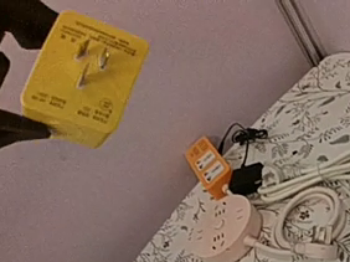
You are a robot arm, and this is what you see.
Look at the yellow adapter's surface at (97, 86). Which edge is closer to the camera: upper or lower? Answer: Lower
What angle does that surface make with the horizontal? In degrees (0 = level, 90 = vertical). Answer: 76°
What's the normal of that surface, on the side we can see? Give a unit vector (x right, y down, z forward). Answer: [0.33, -0.16, -0.93]
